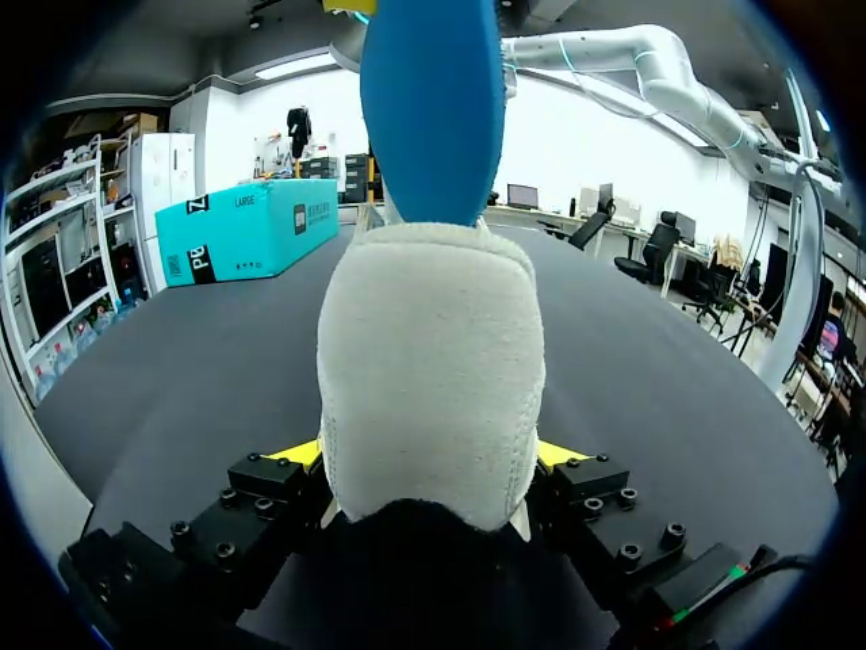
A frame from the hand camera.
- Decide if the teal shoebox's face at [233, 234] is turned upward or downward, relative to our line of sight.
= Down
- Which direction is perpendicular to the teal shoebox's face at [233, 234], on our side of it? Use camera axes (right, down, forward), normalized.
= [0.07, 0.48, -0.88]
